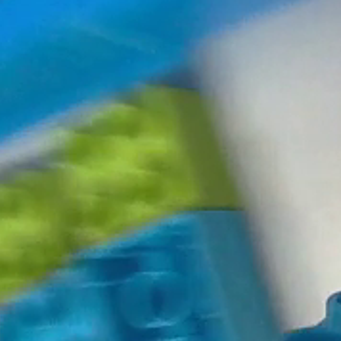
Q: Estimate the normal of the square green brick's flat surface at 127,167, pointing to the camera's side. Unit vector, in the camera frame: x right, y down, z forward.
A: [-0.65, 0.00, -0.76]
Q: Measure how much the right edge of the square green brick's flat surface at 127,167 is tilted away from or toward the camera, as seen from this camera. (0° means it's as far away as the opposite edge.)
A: Toward by 43°
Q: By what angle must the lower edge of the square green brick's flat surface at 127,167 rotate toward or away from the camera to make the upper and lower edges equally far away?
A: 0°
